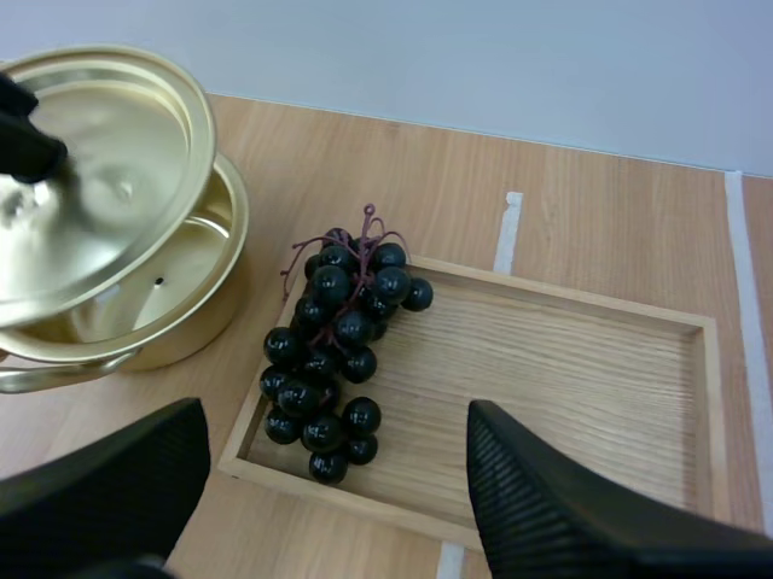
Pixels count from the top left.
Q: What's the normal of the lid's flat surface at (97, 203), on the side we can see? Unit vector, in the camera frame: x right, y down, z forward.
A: x=-0.04, y=-0.40, z=-0.91
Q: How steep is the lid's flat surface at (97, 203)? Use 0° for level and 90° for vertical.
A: 8 degrees.
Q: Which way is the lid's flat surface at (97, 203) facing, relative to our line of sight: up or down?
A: Up.
